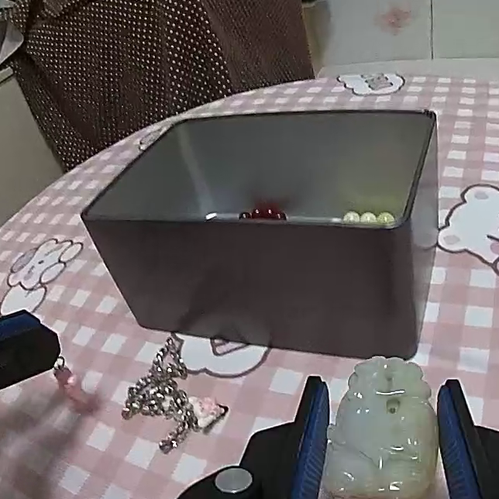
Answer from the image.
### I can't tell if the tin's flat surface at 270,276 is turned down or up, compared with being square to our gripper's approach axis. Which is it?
Down.

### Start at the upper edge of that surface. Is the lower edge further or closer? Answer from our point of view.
Further.

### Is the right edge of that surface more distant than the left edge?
No.

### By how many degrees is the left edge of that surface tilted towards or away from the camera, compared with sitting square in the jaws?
11° away.

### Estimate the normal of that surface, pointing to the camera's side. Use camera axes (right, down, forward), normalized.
[-0.38, 0.63, -0.67]

